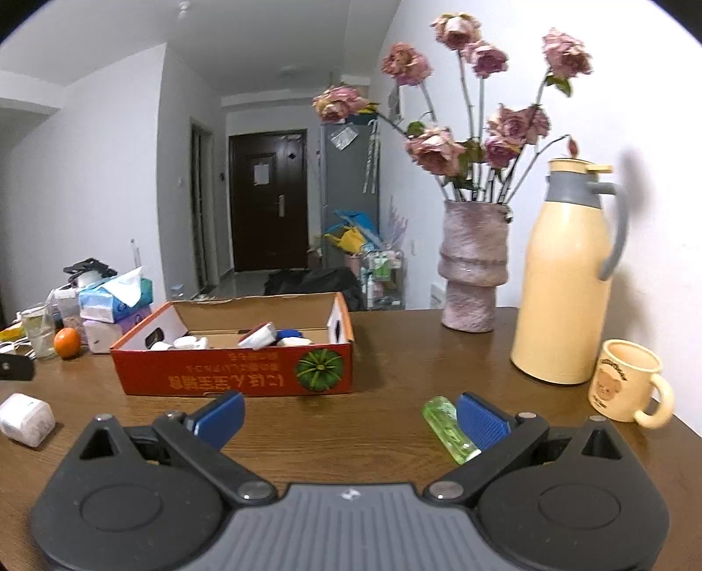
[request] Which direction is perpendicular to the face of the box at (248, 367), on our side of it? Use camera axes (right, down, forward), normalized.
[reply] x=0.11, y=0.28, z=-0.95
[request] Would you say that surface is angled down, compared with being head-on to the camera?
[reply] yep
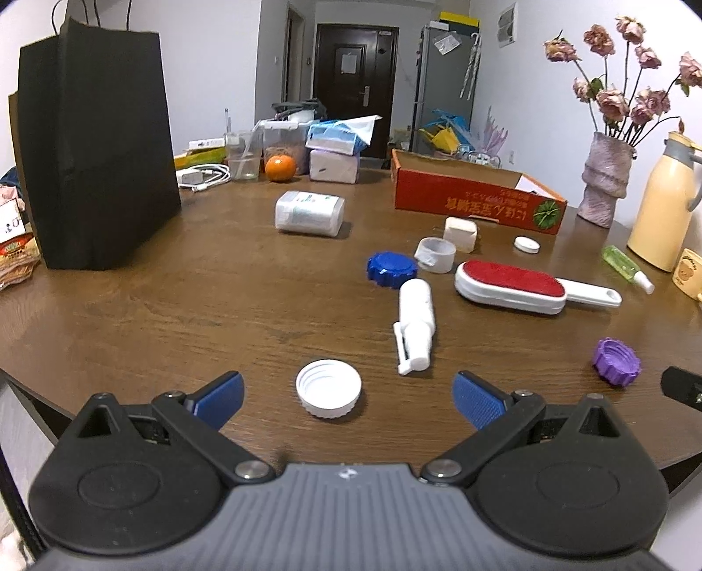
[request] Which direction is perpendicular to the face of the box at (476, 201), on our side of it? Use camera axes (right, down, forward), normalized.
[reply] x=-0.08, y=0.55, z=-0.83
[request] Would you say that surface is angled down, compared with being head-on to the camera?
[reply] yep
